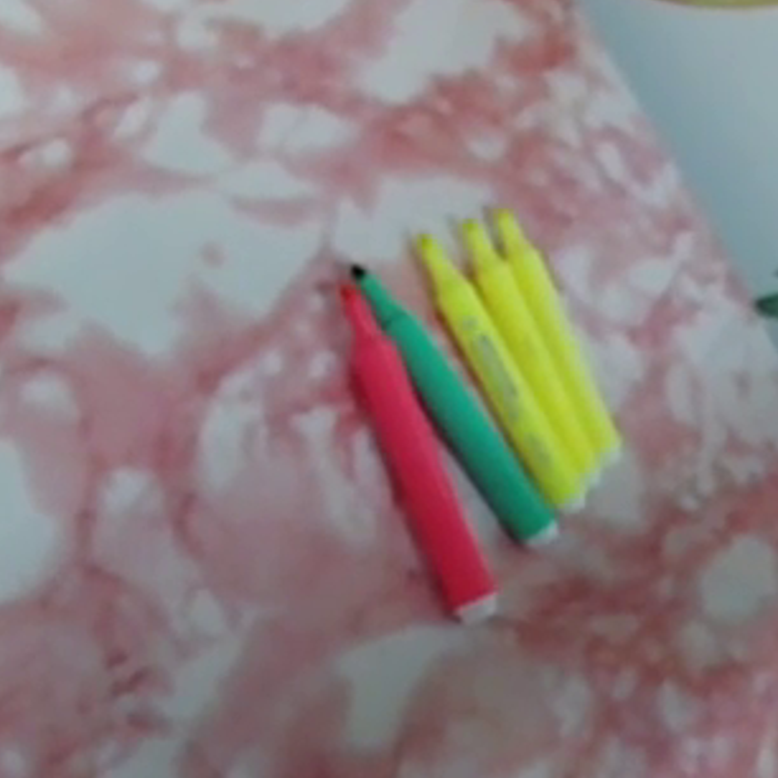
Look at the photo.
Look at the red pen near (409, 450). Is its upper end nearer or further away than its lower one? further away
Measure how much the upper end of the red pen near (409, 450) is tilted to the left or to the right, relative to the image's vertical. 22 deg to the left
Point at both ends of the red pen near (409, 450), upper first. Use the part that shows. (343, 282) and (477, 619)
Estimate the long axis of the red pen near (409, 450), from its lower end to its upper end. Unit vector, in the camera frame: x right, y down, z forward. [-0.37, -0.91, 0.21]
